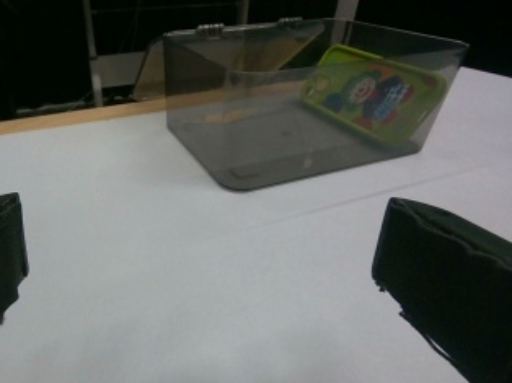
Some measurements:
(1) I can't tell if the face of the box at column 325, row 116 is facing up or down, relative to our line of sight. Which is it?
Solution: down
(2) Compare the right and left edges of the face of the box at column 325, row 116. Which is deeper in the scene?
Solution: right
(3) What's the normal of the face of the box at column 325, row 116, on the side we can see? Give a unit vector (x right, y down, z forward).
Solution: [0.50, 0.53, -0.68]
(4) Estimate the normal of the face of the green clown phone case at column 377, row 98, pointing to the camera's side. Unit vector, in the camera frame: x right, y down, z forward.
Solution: [0.51, 0.53, -0.68]
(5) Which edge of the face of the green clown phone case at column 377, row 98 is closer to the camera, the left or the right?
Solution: left
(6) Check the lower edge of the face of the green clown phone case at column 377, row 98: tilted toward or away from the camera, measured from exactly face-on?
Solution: away
